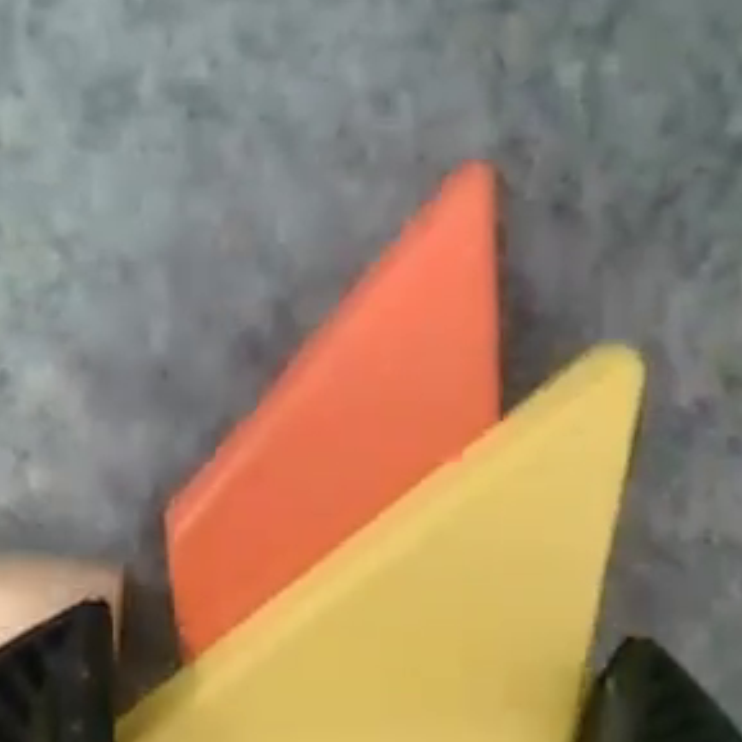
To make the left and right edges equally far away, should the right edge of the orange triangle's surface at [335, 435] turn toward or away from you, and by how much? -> turn it toward me by 5 deg
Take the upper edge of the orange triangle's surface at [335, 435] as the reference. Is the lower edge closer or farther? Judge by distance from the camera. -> farther
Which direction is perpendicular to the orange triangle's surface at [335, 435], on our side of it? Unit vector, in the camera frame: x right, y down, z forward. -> (0.11, 0.12, -0.99)
